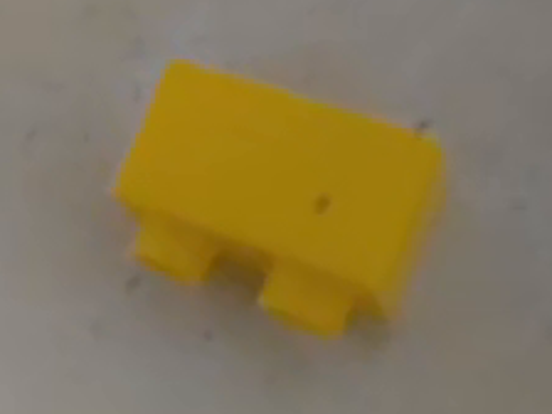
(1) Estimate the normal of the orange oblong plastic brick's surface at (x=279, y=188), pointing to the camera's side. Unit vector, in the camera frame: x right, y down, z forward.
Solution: x=-0.13, y=-0.26, z=-0.96
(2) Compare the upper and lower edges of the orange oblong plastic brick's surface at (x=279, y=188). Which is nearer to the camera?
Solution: Lower
